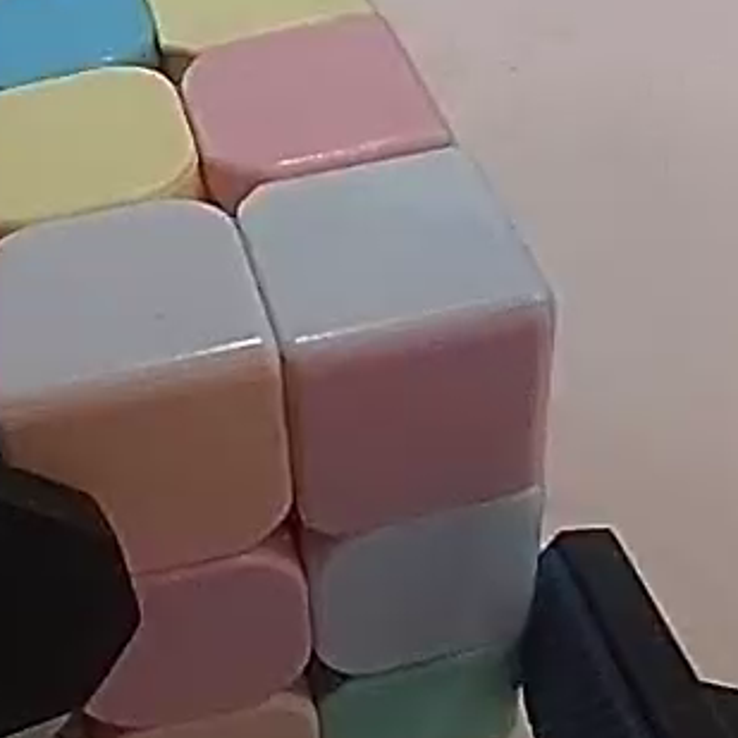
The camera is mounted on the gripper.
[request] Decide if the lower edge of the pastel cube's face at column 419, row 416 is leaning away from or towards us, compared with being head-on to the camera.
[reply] away
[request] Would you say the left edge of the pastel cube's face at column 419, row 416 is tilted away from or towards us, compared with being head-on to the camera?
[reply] towards
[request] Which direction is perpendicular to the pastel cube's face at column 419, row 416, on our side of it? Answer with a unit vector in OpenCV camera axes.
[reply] (0.28, 0.63, -0.73)
